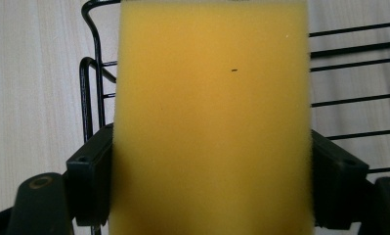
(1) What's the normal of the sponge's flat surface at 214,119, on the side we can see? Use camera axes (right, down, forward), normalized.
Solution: x=0.07, y=0.00, z=-1.00
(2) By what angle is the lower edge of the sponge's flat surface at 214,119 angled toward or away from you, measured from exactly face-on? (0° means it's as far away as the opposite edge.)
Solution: 1 degree away from me.
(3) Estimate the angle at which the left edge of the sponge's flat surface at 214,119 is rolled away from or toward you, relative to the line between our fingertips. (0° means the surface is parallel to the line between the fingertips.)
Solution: 0 degrees.
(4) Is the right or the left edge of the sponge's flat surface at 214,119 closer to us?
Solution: The left edge.
